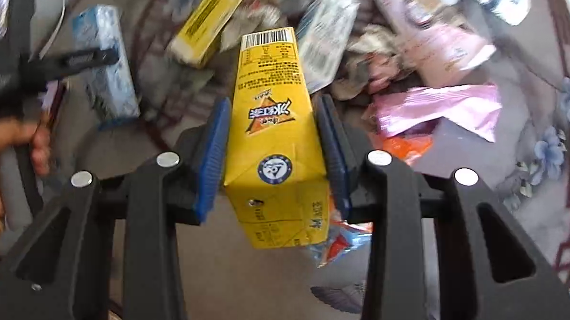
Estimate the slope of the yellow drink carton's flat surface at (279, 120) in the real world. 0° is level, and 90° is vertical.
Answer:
31 degrees
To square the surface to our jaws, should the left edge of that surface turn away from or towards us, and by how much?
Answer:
turn it towards us by 7 degrees
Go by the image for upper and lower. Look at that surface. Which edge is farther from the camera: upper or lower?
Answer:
upper
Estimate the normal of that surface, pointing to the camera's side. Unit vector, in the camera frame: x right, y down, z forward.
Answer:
[-0.10, -0.65, -0.75]
